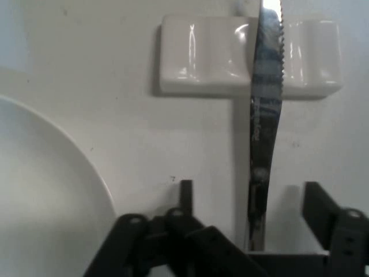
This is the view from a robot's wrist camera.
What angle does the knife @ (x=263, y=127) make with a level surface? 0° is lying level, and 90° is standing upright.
9 deg.
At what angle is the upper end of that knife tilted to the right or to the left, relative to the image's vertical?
Right by 4 deg.
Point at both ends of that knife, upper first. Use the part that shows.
(x=273, y=0) and (x=254, y=250)
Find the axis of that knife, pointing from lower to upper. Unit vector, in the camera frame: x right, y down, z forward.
(0.07, -1.00, -0.02)
